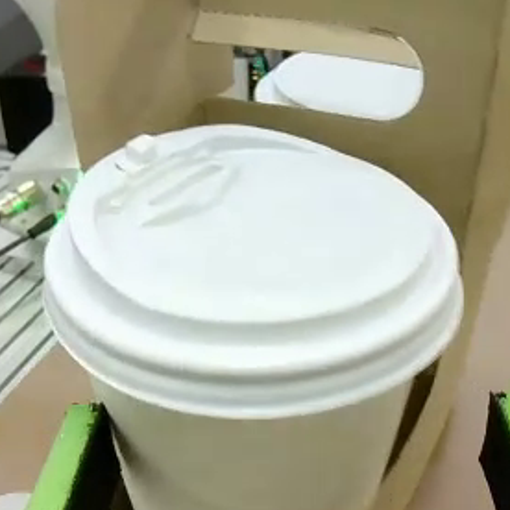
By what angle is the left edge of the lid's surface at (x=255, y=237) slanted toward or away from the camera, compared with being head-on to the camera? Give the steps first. Normal (right, down, forward): (-0.03, -0.83, -0.56)
Result: 4 degrees away from the camera
